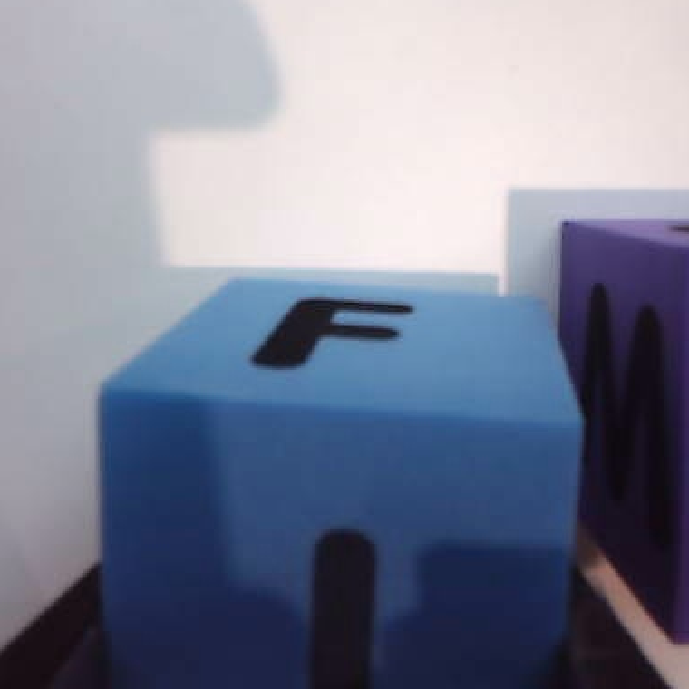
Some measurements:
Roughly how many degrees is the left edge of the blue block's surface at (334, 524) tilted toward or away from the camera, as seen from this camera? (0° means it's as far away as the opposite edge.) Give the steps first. Normal (right, down, forward): x=-0.09, y=0.27, z=-0.96
Result: 6° away.
